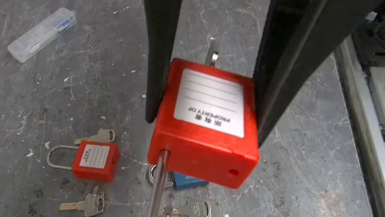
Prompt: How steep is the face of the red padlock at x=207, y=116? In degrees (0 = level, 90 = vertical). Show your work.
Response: Normal (right, down, forward): x=0.25, y=-0.60, z=-0.76
Up: x=-0.03, y=-0.64, z=-0.77
Result: 16°.

